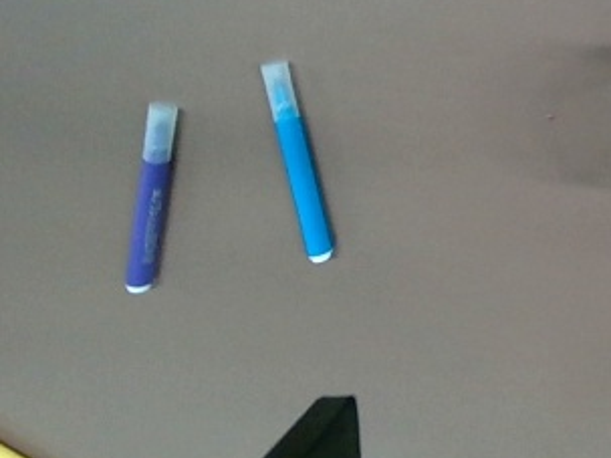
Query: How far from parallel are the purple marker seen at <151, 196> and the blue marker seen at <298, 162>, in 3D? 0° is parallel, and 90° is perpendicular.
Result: 24°
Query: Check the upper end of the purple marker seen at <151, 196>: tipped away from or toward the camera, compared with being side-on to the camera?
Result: Toward
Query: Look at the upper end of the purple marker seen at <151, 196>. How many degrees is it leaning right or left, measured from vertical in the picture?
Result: Right by 7°
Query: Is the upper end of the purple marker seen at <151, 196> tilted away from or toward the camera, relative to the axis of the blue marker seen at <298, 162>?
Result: Toward
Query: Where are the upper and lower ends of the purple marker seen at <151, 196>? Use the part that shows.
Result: <164, 102> and <139, 293>
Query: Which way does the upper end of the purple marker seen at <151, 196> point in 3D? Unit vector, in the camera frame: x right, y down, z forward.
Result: x=0.14, y=-0.88, z=-0.46
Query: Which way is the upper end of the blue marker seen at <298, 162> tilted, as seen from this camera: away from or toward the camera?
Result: Toward
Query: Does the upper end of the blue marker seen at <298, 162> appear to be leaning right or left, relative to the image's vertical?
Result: Left
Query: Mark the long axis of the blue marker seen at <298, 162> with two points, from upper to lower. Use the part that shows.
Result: <274, 62> and <322, 261>
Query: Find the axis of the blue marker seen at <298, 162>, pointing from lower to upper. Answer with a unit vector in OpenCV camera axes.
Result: x=-0.23, y=-0.93, z=-0.30
